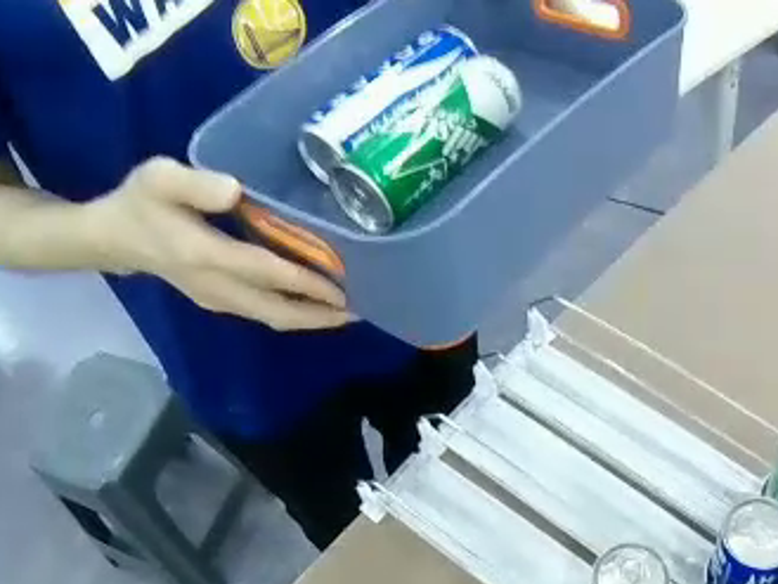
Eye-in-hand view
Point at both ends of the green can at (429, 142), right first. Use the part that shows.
(512, 73) and (347, 215)
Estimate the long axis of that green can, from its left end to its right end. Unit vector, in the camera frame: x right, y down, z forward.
(0.67, -0.67, 0.32)
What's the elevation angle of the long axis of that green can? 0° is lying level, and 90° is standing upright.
3°
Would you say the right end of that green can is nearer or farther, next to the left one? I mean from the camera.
Farther
